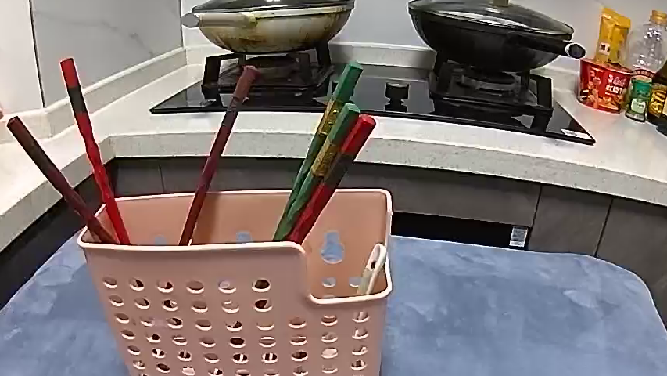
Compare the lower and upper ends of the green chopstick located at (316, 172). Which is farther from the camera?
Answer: lower
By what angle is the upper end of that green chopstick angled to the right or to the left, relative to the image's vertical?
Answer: right by 30 degrees
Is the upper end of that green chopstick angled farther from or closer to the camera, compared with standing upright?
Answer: closer
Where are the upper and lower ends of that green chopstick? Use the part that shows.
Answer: (356, 105) and (277, 241)
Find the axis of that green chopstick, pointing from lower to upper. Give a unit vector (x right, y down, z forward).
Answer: [0.45, -0.74, -0.49]
